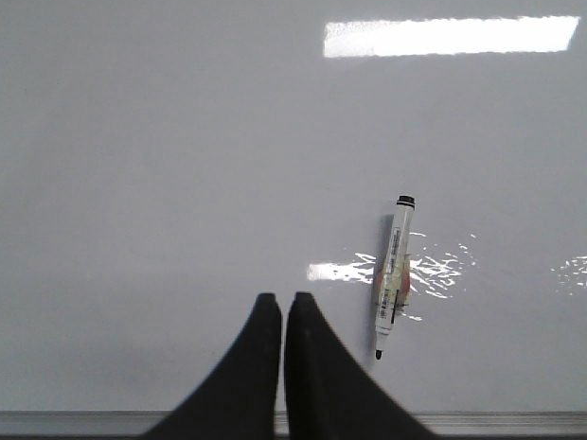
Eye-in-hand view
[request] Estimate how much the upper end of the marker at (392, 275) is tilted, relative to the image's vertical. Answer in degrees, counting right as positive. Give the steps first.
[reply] Ends: upper (406, 195); lower (378, 359)
Result: 10
